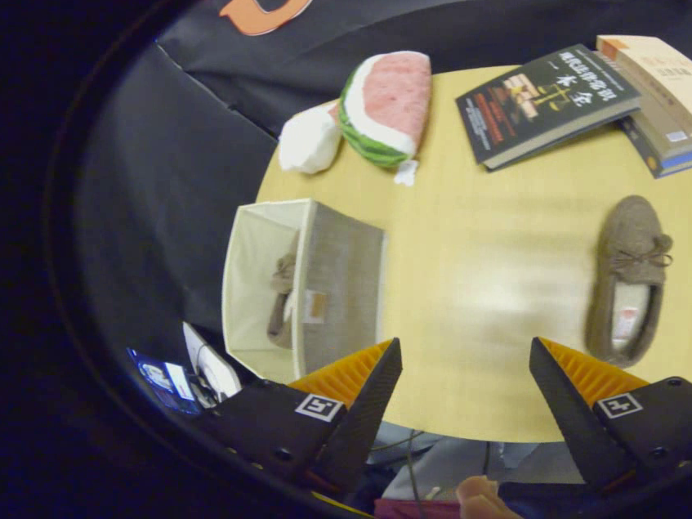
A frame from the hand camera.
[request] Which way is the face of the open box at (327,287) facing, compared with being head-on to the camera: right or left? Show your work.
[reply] Normal (right, down, forward): x=0.75, y=0.01, z=-0.66
Result: Right.
